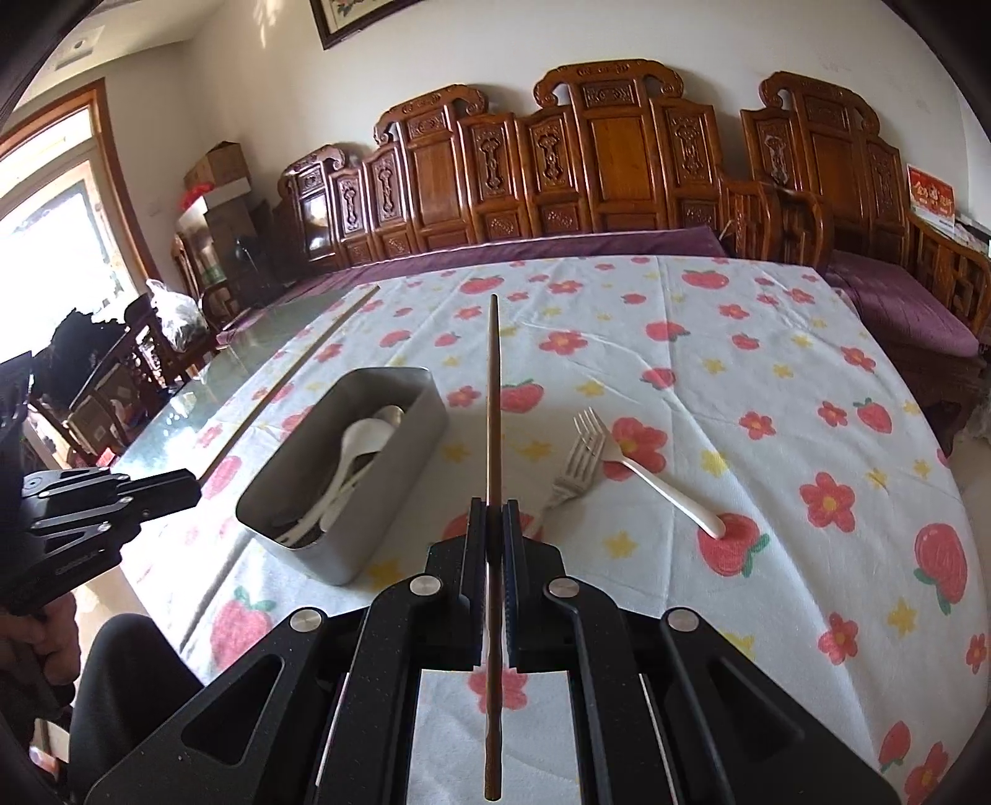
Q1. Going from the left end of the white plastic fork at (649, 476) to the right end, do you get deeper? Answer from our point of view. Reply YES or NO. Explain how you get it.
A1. Ends: right (722, 536); left (574, 417)
Axis, left to right (right, down, forward): [0.47, 0.43, -0.77]
Result: NO

